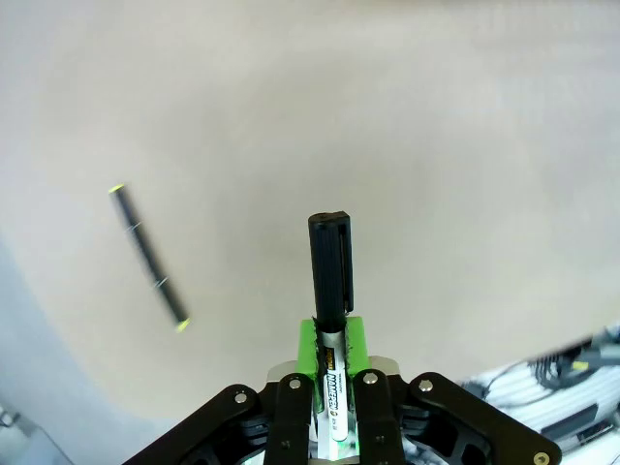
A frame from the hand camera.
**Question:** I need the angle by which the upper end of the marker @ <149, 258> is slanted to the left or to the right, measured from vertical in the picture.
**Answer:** 26 deg to the left

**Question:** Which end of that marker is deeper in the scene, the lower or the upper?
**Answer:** the lower end

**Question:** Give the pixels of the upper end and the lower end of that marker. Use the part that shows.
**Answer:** <116, 185> and <187, 328>

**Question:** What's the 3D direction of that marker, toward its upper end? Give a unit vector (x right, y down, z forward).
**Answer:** x=-0.28, y=-0.88, z=-0.38

